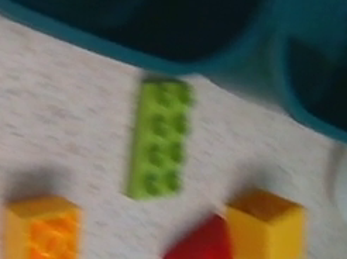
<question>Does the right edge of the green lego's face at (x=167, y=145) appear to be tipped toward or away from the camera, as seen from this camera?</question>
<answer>away</answer>
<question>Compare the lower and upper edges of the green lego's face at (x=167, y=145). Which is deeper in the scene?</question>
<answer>the lower edge</answer>
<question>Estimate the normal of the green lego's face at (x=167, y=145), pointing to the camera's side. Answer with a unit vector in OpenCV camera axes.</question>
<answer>[0.66, 0.22, -0.72]</answer>
